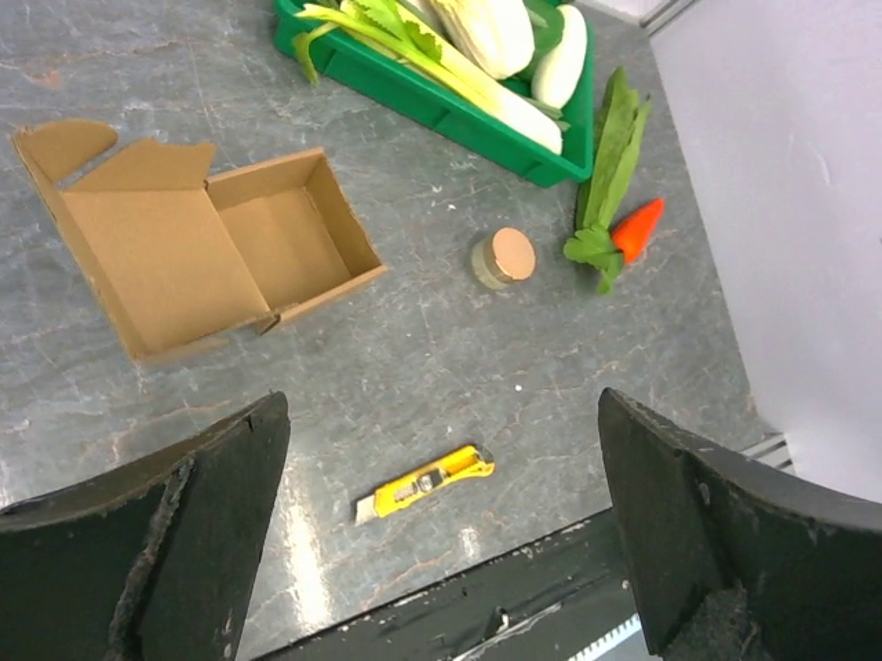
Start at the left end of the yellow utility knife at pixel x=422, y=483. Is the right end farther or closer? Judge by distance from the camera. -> Farther.
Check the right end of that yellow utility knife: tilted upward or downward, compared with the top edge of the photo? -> Upward.
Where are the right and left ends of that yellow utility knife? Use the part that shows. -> x=489, y=450 and x=353, y=516
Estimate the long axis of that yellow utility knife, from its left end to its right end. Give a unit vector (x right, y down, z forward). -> [0.79, -0.23, 0.56]
